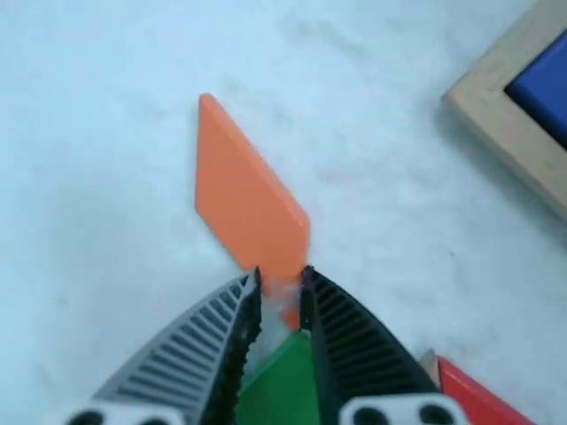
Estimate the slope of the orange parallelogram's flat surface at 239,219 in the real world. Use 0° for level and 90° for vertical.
9°

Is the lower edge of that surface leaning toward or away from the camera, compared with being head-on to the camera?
away

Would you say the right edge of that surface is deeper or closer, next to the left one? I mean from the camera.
closer

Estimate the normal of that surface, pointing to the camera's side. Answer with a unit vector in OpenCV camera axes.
[-0.36, 0.19, -0.91]

